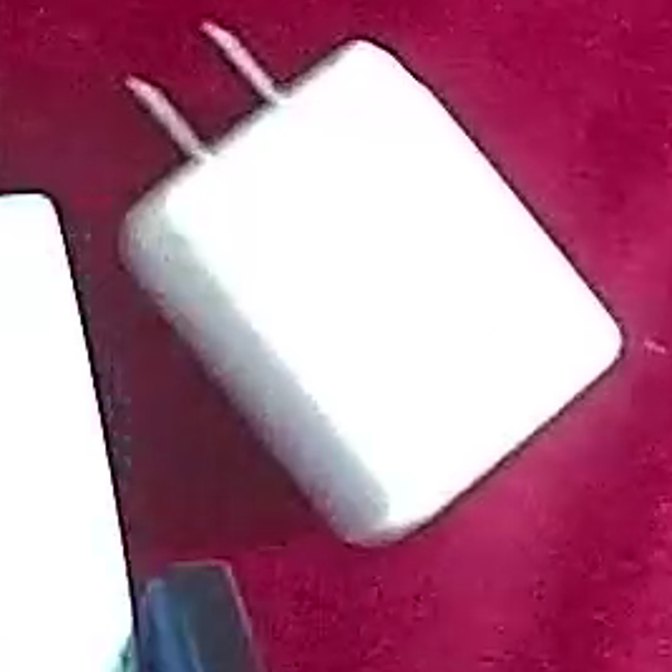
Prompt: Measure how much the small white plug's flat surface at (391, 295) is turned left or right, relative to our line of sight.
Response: 10° right

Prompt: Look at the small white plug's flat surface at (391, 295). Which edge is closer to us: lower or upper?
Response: lower

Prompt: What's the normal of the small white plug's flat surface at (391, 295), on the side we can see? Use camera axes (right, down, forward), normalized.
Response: [0.14, -0.15, -0.98]

